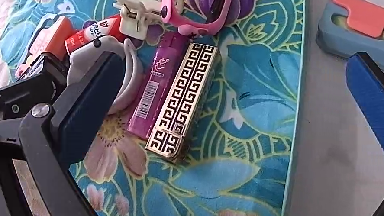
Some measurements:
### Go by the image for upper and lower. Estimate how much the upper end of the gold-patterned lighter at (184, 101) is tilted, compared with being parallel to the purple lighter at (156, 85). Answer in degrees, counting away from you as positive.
-1

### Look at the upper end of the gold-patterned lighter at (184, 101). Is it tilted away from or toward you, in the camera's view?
away

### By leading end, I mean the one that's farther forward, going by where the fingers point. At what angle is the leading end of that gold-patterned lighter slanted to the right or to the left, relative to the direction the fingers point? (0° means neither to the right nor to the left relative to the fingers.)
right by 19 degrees

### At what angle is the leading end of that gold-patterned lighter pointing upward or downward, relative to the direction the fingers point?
up by 31 degrees

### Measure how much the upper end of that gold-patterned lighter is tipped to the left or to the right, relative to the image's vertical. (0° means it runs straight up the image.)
right by 22 degrees

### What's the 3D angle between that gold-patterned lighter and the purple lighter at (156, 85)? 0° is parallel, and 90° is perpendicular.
5 degrees

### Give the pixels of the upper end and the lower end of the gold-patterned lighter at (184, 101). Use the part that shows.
(208, 43) and (161, 157)

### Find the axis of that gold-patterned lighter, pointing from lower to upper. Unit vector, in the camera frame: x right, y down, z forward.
[0.35, -0.91, 0.22]

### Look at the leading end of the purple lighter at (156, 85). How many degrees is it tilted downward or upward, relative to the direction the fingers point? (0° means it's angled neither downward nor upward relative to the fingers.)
up by 32 degrees

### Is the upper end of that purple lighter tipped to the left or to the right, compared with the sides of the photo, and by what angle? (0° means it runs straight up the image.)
right by 20 degrees

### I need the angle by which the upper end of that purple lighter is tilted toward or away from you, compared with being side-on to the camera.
away by 16 degrees

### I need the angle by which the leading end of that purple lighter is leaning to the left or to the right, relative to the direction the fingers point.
right by 14 degrees

